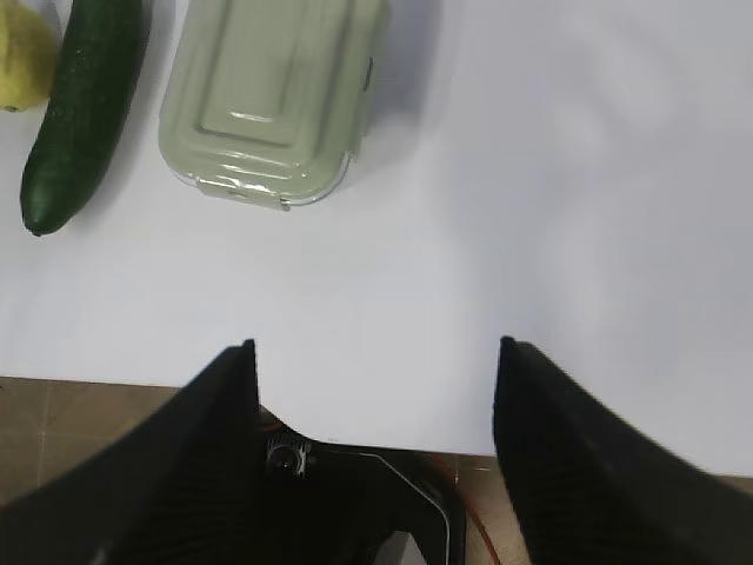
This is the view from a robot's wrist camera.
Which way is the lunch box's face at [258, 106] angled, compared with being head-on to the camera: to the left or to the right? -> left
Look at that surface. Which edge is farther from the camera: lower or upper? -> upper
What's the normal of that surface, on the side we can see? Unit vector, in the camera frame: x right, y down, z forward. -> (-0.15, -0.09, -0.99)
